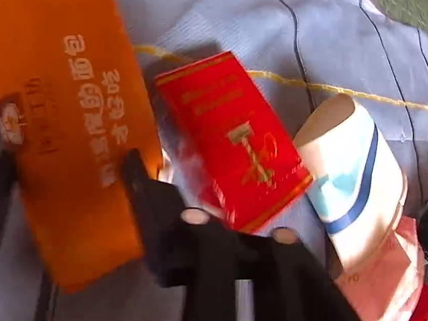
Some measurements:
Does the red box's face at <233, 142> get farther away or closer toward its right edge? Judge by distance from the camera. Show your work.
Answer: Normal (right, down, forward): x=0.40, y=-0.34, z=-0.85
Result: farther away
